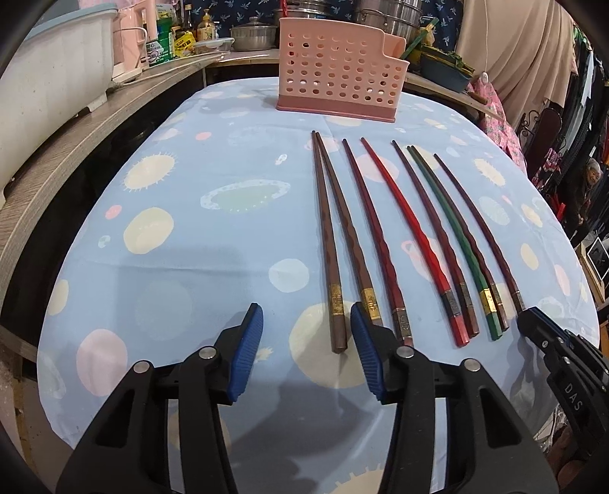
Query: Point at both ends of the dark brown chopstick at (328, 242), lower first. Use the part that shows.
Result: (340, 353) and (312, 131)
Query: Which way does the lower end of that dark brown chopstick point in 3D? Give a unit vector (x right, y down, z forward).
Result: [0.04, 0.81, -0.59]
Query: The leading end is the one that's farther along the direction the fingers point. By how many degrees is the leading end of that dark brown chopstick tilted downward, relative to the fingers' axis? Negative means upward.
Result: -38
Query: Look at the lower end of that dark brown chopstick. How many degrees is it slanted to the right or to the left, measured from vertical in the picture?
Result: 7° right
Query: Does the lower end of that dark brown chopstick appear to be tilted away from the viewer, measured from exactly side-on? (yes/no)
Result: no
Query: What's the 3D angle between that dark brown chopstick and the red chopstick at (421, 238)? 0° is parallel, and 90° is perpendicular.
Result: 6°
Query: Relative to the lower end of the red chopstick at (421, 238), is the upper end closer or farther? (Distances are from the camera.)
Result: farther
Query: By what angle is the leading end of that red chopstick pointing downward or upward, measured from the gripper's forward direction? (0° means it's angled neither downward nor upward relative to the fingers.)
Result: 39° up
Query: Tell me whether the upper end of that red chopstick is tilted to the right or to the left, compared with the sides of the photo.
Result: left
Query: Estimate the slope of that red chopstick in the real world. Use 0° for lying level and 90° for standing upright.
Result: 0°
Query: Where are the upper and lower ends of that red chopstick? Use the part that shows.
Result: (361, 138) and (464, 345)
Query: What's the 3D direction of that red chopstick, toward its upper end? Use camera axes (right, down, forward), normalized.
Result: [-0.14, -0.80, 0.58]
